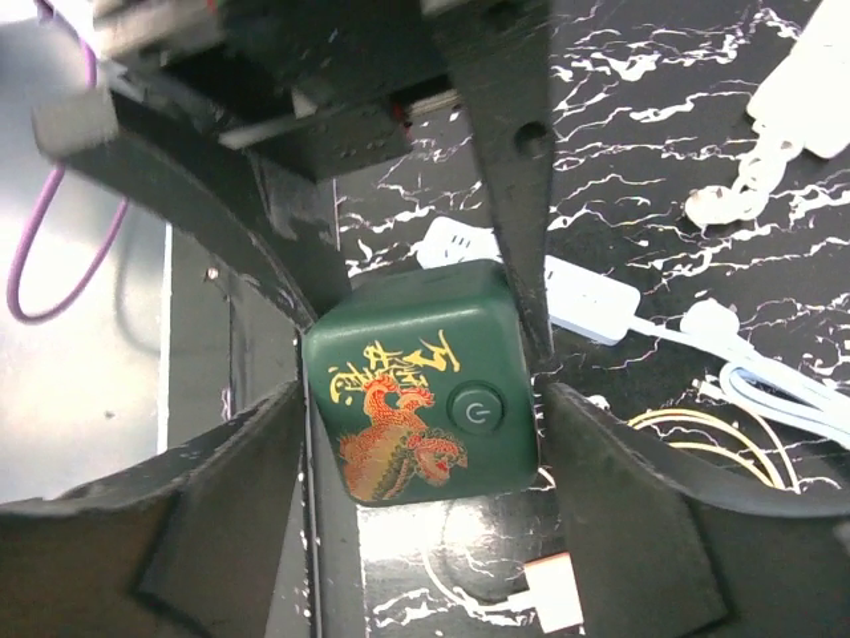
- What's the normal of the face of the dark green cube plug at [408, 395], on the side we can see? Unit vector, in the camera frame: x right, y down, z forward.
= (-0.14, 0.27, -0.95)
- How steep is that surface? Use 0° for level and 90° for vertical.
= 32 degrees.
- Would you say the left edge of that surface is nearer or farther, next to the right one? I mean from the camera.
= Farther.
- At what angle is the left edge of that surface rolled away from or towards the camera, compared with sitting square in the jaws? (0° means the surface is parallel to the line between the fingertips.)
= Away from the camera by 7 degrees.
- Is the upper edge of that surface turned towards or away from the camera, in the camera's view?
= Towards the camera.
